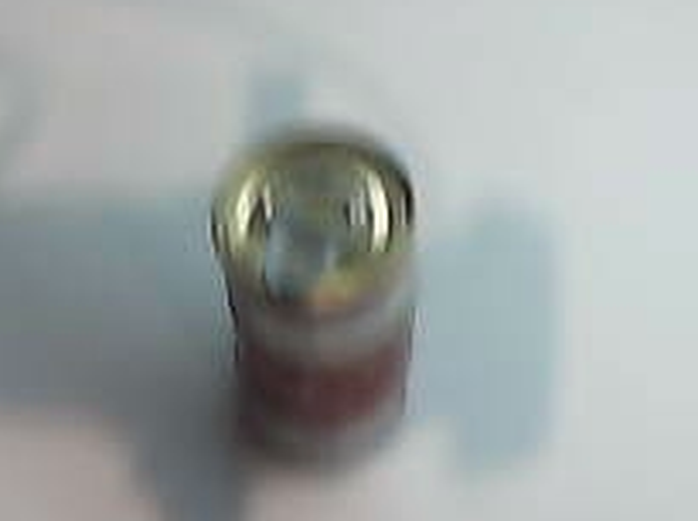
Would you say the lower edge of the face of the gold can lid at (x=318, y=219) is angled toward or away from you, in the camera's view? toward
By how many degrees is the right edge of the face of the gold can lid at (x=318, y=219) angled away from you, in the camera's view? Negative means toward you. -3
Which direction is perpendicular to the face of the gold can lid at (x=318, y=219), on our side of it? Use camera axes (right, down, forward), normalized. (-0.03, -0.37, -0.93)
